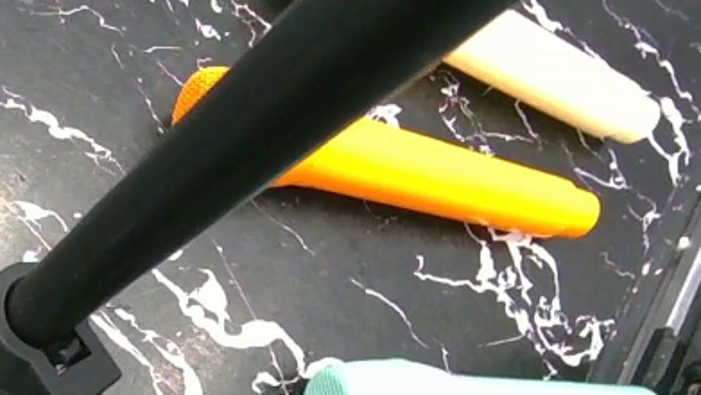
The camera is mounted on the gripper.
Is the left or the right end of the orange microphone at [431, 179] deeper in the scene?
Right.
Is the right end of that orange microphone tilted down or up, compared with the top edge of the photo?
Down.
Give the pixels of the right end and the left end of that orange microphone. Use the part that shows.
[597, 218] and [285, 145]
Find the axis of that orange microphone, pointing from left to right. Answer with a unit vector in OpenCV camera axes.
(0.77, 0.19, 0.61)
